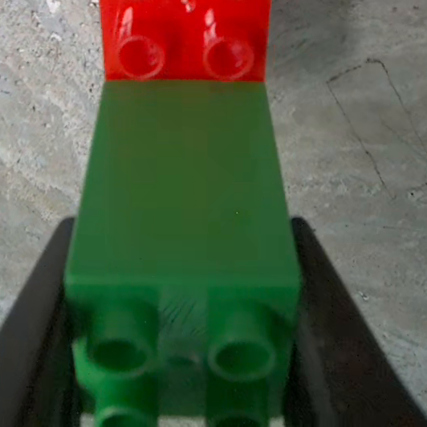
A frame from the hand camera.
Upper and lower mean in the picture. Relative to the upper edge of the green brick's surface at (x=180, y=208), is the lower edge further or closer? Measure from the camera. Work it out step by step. Normal (right, down, forward): [0.07, -0.60, -0.80]
Result: Closer.
